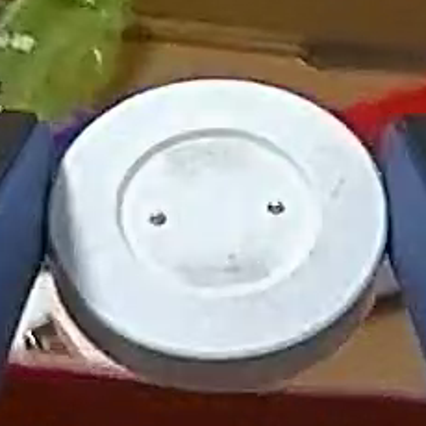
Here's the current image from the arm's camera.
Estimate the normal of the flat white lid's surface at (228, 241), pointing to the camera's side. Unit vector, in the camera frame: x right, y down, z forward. [-0.03, -0.44, -0.90]
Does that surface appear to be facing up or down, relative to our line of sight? Up.
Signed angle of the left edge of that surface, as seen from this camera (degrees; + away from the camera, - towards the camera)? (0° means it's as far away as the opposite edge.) 1
